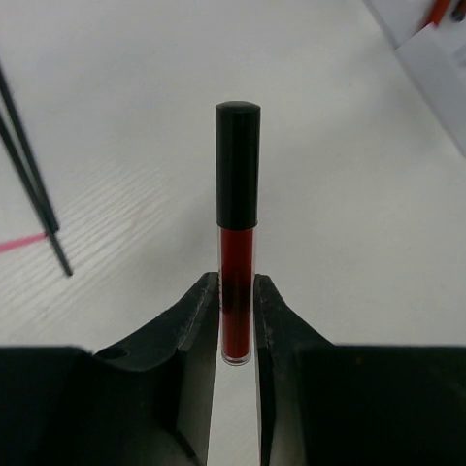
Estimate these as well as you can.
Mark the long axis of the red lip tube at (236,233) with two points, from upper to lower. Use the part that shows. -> (237,102) and (236,364)
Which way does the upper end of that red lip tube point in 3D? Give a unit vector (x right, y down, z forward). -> [0.00, -0.85, -0.53]
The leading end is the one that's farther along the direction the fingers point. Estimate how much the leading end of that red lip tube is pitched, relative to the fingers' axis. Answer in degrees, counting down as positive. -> -72
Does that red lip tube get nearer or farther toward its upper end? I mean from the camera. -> nearer
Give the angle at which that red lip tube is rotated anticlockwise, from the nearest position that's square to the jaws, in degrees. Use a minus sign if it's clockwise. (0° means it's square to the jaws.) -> -1
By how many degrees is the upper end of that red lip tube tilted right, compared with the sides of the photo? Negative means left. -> 0
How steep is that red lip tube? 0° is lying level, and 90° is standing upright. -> 32 degrees
